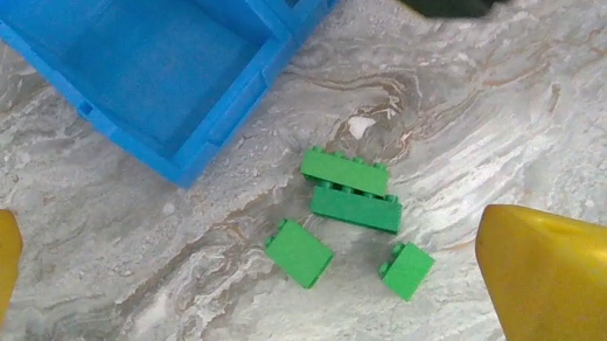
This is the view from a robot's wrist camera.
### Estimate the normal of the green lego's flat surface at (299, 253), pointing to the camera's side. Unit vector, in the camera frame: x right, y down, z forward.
(-0.15, -0.18, -0.97)

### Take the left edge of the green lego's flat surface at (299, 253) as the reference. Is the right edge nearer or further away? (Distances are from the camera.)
nearer

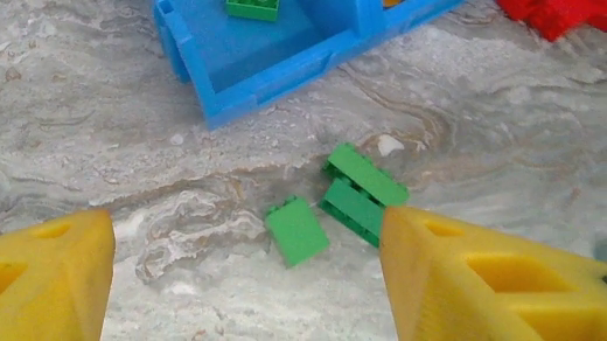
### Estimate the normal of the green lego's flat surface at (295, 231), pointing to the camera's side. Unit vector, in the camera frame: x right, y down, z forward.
(0.12, -0.24, -0.96)

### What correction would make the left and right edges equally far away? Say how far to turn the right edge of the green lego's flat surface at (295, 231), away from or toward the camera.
turn it 6 degrees toward the camera

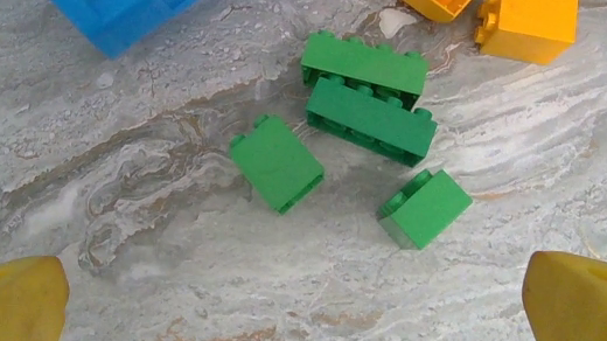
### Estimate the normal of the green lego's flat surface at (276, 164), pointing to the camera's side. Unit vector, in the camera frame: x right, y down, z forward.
(-0.04, -0.13, -0.99)

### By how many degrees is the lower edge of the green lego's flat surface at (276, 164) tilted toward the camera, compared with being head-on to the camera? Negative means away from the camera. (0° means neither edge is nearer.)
8

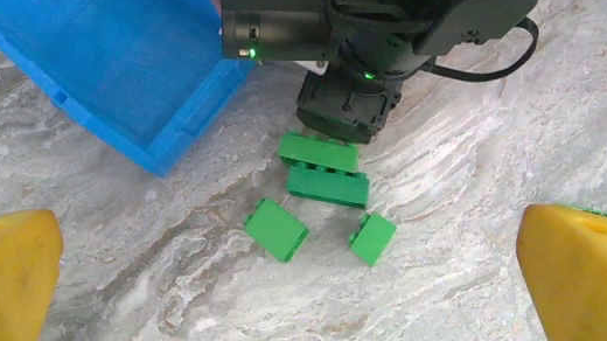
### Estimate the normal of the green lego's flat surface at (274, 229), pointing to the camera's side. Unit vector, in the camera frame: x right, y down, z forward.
(-0.12, -0.19, -0.97)

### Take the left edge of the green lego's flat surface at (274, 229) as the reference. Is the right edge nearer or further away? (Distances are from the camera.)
nearer

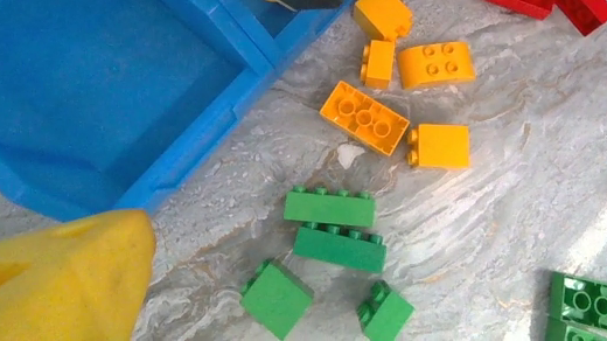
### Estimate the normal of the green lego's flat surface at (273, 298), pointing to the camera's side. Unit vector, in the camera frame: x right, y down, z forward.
(-0.06, -0.08, -0.99)

